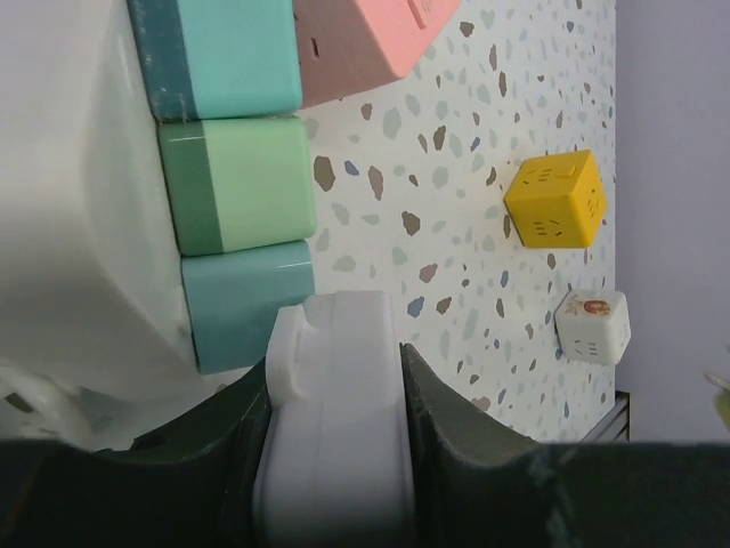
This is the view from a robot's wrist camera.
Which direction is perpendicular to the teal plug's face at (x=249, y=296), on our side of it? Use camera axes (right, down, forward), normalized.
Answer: (0.30, 0.18, -0.94)
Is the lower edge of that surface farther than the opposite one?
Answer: Yes
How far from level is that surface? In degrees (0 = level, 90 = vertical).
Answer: 27°
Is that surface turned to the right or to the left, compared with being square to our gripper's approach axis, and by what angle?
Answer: To the right by 21°
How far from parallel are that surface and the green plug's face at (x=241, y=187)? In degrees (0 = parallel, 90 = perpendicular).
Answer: 7°
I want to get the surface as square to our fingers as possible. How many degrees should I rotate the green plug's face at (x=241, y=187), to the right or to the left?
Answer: Turn it to the left by 17°
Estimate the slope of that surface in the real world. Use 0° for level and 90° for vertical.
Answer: 31°
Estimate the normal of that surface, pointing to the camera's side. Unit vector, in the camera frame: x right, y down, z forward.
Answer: (0.26, 0.30, -0.92)
